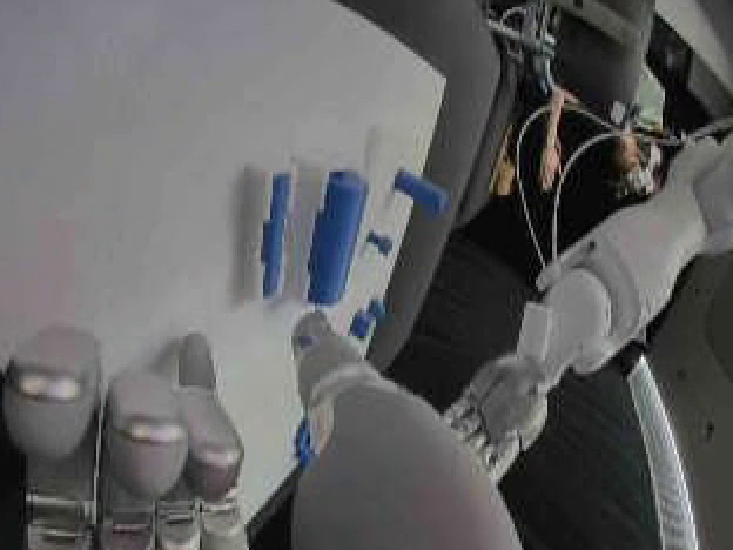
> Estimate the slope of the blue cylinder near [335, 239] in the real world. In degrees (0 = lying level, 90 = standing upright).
3°
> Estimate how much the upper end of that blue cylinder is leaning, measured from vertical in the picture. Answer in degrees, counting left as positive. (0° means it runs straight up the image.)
-14
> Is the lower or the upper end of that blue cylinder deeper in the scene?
lower
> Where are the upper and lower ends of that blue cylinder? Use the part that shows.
[352, 171] and [318, 305]
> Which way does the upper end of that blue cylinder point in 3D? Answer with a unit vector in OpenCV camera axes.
(0.35, -0.85, -0.40)
